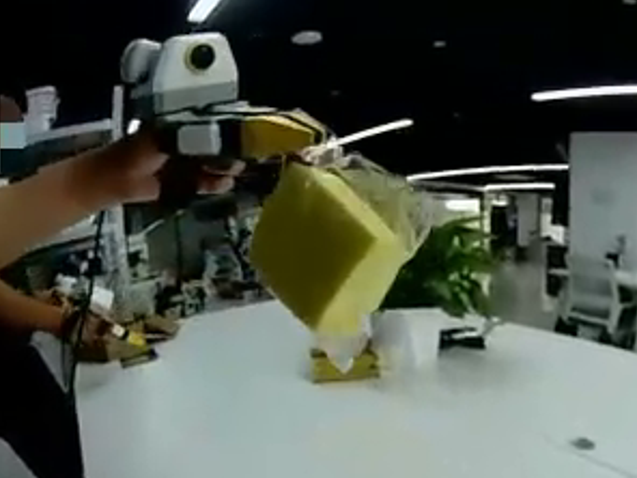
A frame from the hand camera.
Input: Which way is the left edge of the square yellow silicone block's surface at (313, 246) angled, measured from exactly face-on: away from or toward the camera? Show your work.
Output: Normal (right, down, forward): (-0.69, -0.11, -0.72)
Result: Away.
